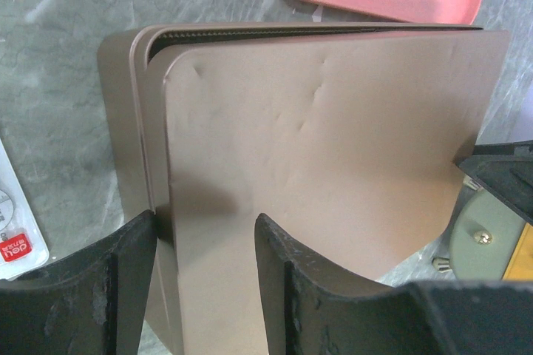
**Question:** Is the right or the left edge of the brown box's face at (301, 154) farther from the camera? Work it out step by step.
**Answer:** Normal (right, down, forward): x=0.66, y=0.32, z=-0.68
Result: The right edge.

